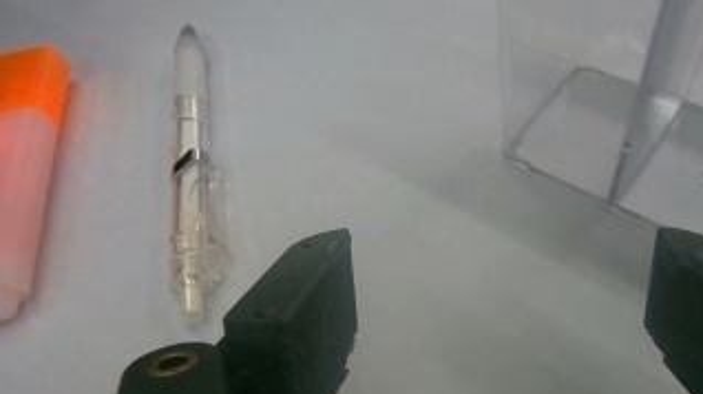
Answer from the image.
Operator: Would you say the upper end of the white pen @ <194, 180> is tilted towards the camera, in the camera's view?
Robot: No
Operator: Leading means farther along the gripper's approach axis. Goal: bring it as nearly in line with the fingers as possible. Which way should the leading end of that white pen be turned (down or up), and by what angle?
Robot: Turn it down by 40°
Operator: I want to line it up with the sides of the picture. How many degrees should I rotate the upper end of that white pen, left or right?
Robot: Turn it right by 2°
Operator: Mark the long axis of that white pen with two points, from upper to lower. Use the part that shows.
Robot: <189, 26> and <198, 321>
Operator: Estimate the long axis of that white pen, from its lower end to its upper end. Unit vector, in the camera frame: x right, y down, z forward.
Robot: x=-0.17, y=-0.73, z=0.66
